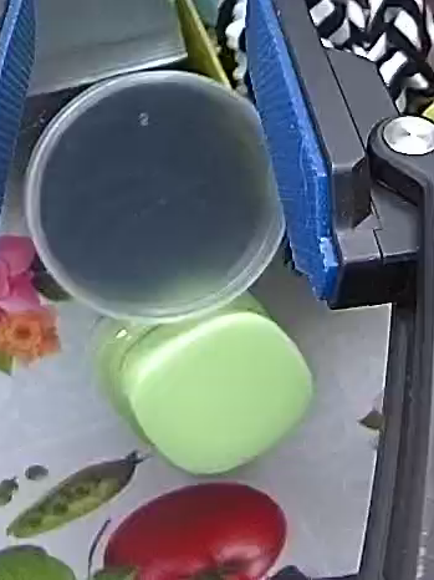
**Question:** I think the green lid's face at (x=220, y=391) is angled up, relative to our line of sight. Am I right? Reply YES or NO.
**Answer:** NO

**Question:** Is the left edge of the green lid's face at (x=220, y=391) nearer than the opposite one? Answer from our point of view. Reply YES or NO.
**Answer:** YES

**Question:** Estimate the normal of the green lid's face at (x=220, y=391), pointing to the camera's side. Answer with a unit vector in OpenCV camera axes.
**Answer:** (0.31, 0.22, -0.92)

